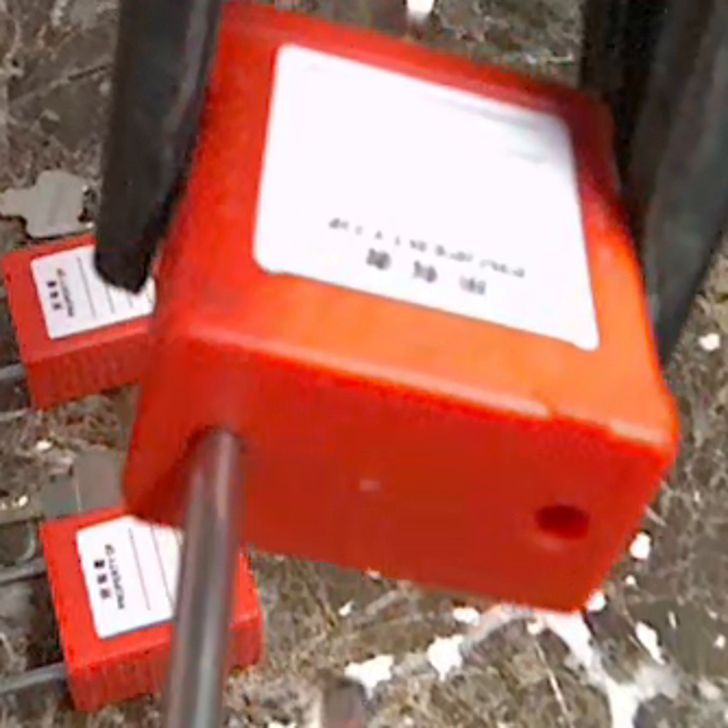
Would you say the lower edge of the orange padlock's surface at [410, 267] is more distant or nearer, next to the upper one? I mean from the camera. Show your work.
Normal (right, down, forward): (0.26, -0.66, -0.70)
Result: nearer
